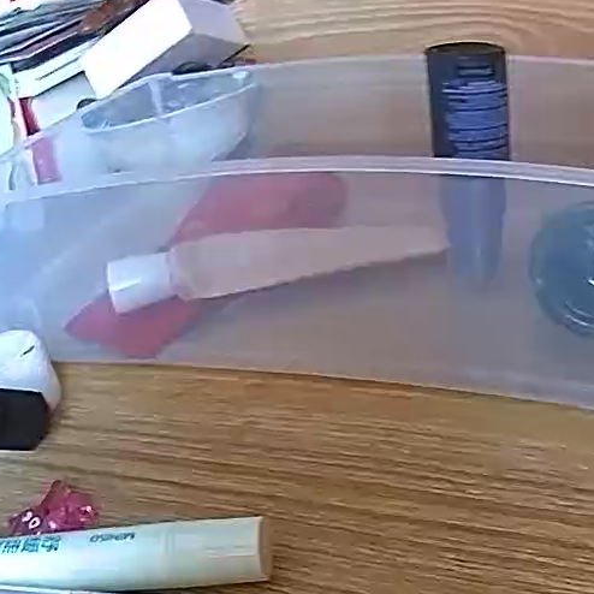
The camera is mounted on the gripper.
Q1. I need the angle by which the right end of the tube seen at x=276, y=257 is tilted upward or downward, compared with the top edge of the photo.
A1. 8 deg upward

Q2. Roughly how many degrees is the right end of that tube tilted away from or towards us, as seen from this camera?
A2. 32 deg towards us

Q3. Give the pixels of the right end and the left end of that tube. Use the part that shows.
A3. x=447, y=238 and x=106, y=288

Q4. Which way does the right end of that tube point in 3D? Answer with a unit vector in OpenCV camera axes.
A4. x=0.87, y=-0.09, z=-0.49

